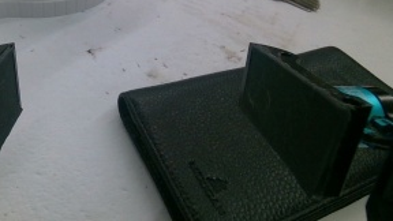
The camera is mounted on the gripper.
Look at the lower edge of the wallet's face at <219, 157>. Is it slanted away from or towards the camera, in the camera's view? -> towards
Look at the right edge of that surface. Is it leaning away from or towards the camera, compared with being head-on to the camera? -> away
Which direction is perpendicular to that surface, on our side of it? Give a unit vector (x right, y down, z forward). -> [0.30, -0.62, -0.72]
